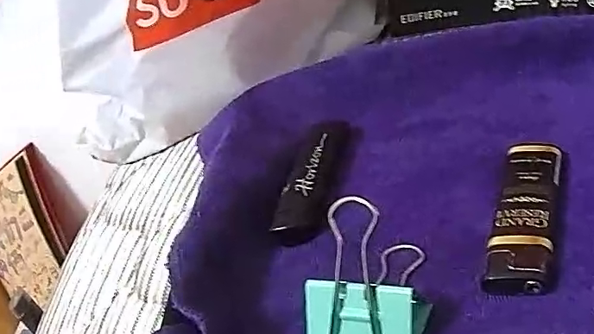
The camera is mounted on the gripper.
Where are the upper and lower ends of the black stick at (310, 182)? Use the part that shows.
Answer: (339, 120) and (286, 246)
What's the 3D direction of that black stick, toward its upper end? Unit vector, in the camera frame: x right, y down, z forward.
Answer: (0.27, -0.62, 0.74)
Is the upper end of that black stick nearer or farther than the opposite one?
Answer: Farther.
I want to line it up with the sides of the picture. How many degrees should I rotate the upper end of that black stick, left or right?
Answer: Turn it left by 23 degrees.
